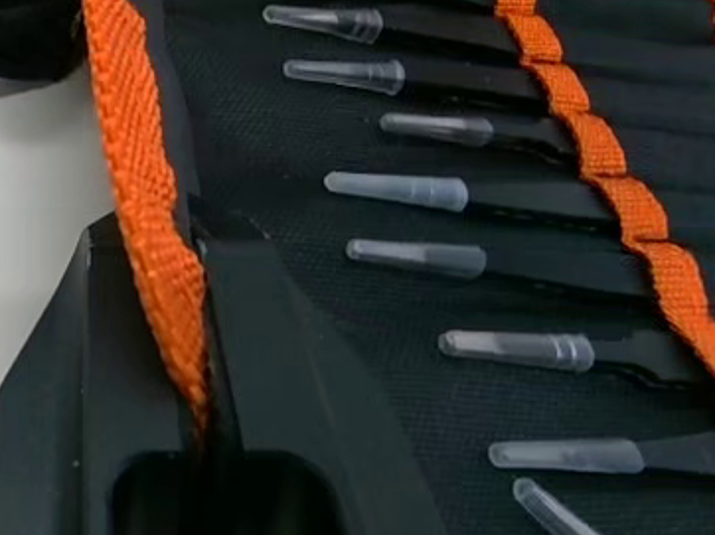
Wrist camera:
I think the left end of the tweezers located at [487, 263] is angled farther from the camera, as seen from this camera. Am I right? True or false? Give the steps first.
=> Ends: left [346, 250]; right [653, 279]
Axis, right to left (right, down, forward): (-0.91, -0.07, -0.41)
Result: False
